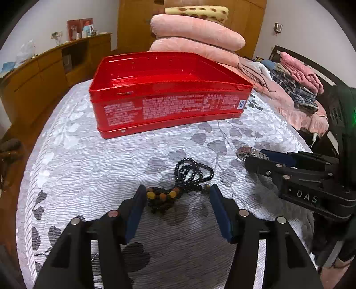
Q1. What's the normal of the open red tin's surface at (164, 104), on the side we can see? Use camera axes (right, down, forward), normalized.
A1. x=0.37, y=0.70, z=-0.60

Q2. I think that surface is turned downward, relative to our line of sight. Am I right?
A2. yes

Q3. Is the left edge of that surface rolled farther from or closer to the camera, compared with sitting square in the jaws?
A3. closer to the camera

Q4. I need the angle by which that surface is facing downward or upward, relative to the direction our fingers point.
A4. downward by 37 degrees

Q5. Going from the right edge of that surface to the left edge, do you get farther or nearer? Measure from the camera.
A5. nearer

